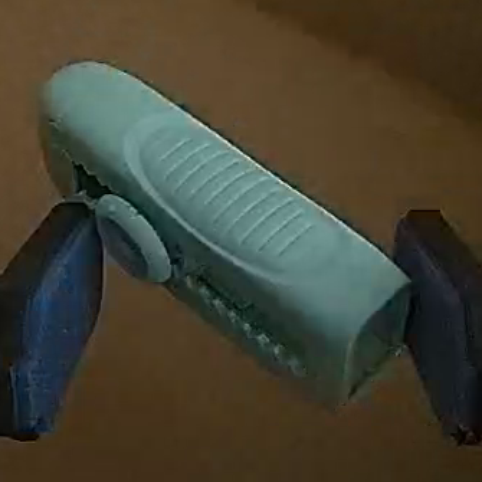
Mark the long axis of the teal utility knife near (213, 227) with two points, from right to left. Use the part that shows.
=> (385, 363) and (43, 86)
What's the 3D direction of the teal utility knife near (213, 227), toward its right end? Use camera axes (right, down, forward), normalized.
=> (0.72, 0.58, -0.37)
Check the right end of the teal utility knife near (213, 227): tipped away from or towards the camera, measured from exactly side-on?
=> towards
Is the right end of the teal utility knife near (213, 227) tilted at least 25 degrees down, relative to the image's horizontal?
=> yep
